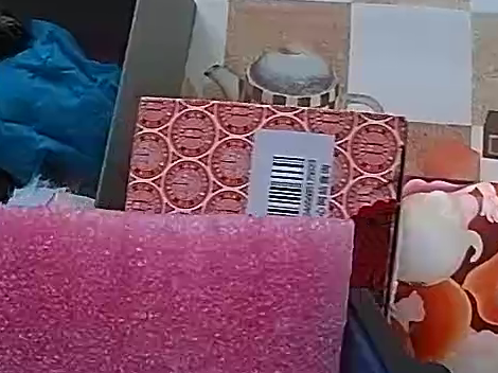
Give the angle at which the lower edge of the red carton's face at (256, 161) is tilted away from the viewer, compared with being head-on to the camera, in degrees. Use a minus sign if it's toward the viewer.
-10
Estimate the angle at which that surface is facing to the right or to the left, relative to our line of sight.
7 deg left
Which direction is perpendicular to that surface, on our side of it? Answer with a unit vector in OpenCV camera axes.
x=-0.13, y=-0.13, z=-0.98
